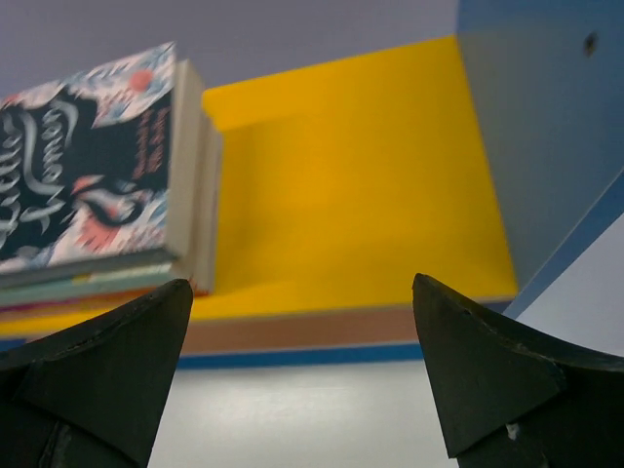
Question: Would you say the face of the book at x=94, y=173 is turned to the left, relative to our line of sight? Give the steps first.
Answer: Normal (right, down, forward): [-0.29, -0.33, -0.90]
Result: yes

